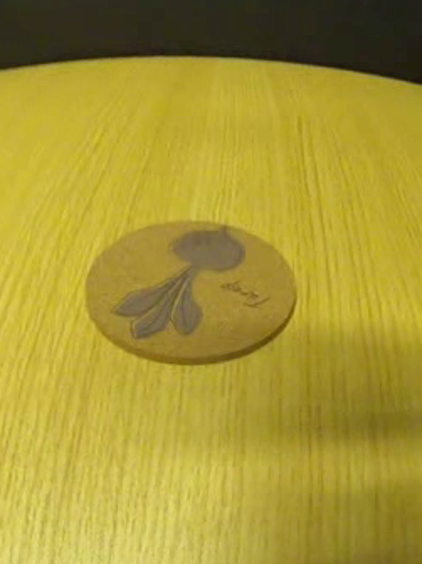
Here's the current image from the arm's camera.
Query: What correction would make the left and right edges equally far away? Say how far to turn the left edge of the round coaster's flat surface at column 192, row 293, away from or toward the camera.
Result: turn it 4° away from the camera
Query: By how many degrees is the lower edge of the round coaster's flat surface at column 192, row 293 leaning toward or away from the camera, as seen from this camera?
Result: 46° toward the camera
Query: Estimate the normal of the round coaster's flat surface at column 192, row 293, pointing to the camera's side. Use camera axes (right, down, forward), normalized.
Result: [0.08, -0.74, -0.67]
